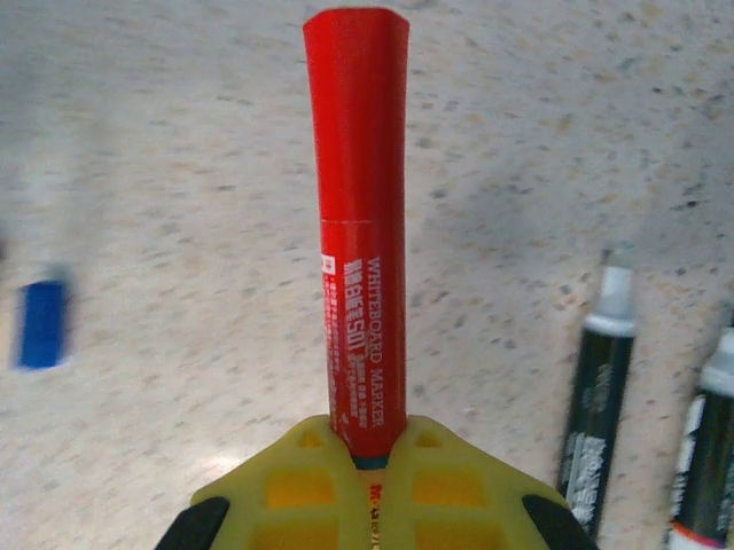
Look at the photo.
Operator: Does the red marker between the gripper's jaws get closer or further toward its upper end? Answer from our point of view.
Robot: Closer
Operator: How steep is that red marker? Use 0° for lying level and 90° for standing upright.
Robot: 7 deg
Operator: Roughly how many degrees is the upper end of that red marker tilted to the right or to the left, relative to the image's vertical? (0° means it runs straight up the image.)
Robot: 1 deg to the left
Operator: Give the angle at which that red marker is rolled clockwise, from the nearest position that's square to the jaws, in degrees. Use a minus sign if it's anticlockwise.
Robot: -1
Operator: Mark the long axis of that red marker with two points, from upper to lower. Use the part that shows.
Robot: column 358, row 8 and column 369, row 468
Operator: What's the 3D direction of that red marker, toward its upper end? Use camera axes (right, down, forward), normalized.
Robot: (-0.02, -0.98, -0.22)
